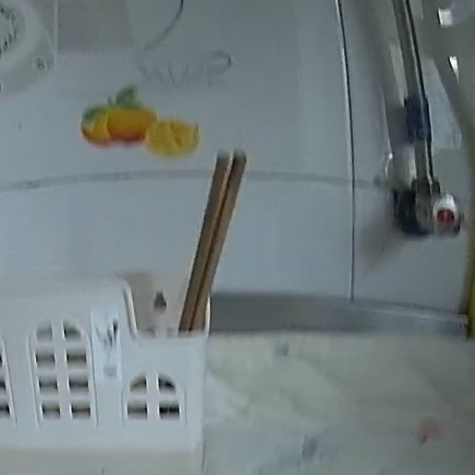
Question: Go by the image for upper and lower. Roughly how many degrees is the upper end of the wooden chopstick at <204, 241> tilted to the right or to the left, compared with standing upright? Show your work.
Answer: Ends: upper <226, 152>; lower <182, 331>
Axis, lower to upper (right, down, forward): x=0.25, y=-0.86, z=-0.45
Up: x=0.00, y=-1.00, z=-0.06
Result: 15° to the right

